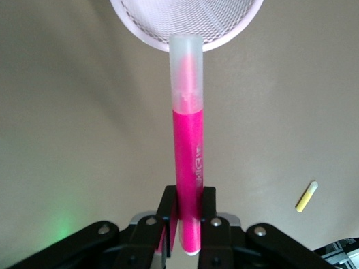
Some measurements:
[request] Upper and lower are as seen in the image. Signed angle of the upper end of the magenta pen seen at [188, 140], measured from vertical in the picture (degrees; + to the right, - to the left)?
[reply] -1
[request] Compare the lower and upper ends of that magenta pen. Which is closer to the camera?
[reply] upper
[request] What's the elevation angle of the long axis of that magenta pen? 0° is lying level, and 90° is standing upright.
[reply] 24°
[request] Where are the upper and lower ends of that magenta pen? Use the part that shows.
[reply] [186, 35] and [191, 255]
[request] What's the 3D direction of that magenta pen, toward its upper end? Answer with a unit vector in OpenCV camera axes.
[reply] x=-0.04, y=-0.91, z=-0.41
